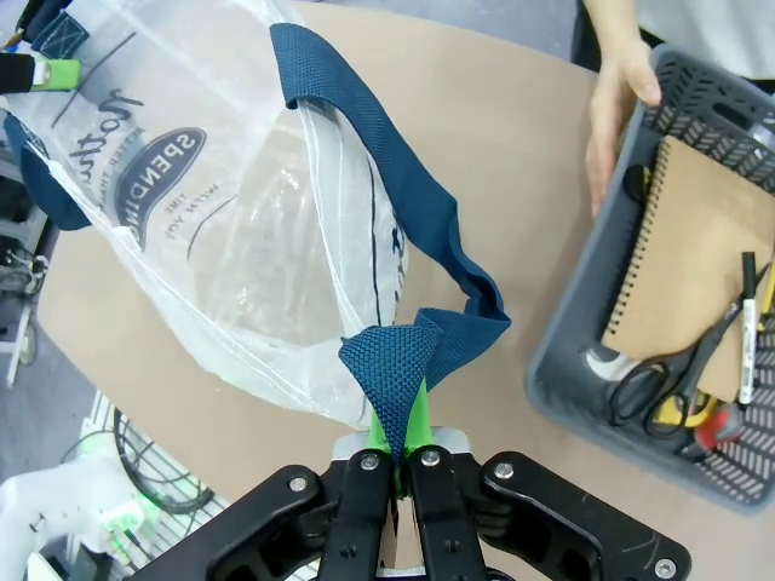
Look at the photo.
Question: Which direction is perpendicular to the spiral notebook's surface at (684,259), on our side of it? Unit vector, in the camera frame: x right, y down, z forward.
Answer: (-0.31, -0.06, -0.95)

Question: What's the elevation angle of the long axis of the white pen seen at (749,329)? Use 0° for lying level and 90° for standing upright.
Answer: 8°

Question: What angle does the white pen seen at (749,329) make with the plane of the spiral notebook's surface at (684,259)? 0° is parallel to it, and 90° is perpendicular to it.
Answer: 3°

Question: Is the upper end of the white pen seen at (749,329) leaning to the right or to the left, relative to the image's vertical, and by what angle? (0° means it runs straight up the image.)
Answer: to the right by 1°

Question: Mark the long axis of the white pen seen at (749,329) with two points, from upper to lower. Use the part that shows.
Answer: (747,252) and (744,406)

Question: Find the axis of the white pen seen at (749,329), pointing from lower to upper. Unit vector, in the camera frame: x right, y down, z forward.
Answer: (-0.03, -1.00, 0.01)

